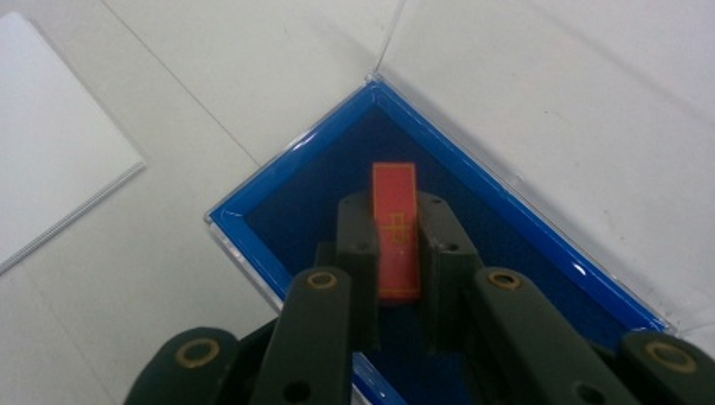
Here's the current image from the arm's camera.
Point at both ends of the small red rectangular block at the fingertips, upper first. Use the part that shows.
390,161 and 402,301
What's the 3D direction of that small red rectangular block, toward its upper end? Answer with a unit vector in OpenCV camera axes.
(-0.05, -0.95, 0.30)
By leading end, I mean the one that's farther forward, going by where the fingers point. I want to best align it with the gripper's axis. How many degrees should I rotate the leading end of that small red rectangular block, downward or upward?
turn it downward by 55°
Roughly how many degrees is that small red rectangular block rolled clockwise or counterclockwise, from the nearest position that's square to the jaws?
counterclockwise by 4°
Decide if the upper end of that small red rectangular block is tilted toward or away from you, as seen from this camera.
away from me
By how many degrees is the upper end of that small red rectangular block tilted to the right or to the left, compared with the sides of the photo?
to the left by 5°
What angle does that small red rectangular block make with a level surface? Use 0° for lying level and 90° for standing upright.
1°
